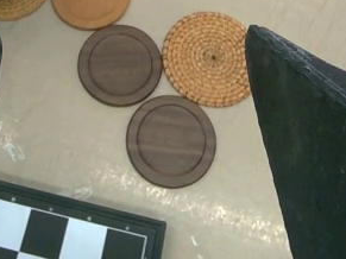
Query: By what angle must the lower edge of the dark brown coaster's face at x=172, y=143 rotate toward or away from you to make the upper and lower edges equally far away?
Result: Turn it away from me by 8°.
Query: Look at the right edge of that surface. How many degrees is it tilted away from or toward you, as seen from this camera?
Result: Away from me by 8°.
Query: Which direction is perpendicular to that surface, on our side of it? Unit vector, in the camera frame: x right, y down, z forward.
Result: [0.13, -0.16, -0.98]
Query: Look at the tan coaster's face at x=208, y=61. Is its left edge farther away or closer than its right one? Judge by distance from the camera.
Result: Closer.
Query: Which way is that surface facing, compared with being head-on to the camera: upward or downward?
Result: Upward.
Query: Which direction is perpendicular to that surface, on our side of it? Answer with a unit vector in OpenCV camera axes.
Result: [0.13, -0.17, -0.98]
